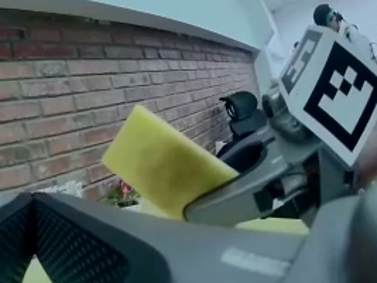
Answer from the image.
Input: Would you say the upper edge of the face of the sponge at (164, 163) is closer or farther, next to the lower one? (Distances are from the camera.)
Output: Closer.
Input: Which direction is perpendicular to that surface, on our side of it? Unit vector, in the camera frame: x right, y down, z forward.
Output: (0.10, 0.08, -0.99)
